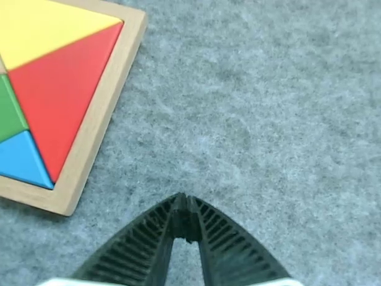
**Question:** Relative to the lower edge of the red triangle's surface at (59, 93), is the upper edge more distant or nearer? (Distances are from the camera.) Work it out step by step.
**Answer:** Normal (right, down, forward): [0.01, -0.24, -0.97]
Result: More distant.

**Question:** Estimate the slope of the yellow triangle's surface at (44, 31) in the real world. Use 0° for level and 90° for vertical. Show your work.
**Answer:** Normal (right, down, forward): [-0.01, -0.26, -0.97]
Up: [-0.03, -0.25, -0.97]
Result: 1°.

